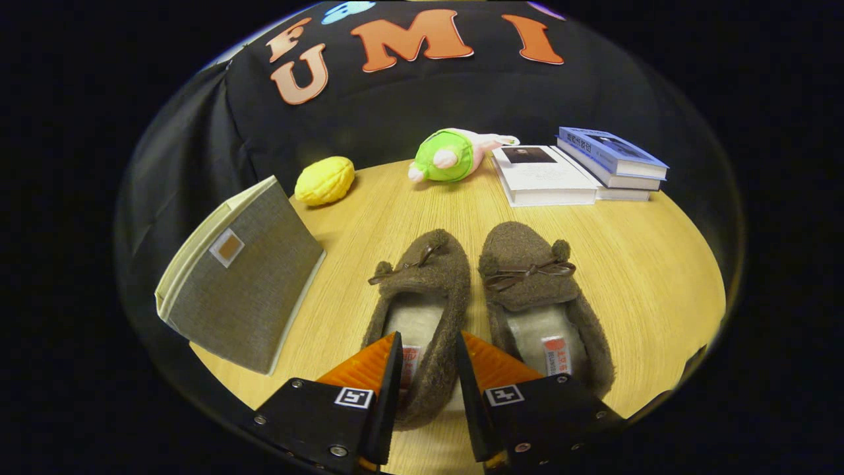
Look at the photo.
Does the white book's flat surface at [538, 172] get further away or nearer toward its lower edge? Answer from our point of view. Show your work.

Normal (right, down, forward): (-0.23, -0.70, -0.68)
Result: Nearer

